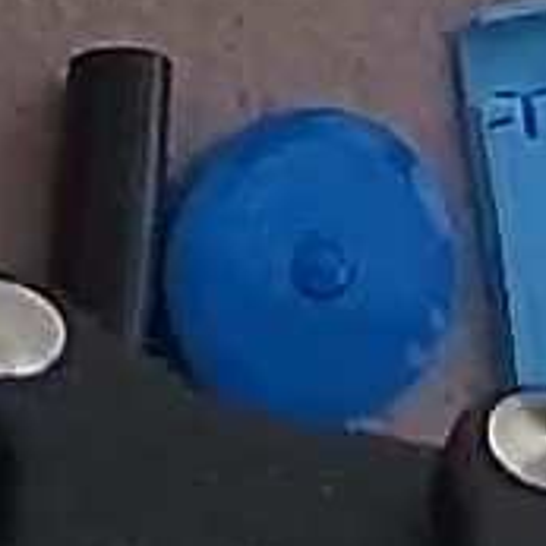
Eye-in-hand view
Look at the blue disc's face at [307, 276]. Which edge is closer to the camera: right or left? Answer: left
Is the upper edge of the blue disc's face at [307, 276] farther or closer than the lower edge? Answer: farther
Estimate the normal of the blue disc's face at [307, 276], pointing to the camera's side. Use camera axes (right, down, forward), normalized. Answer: [0.41, -0.17, -0.90]
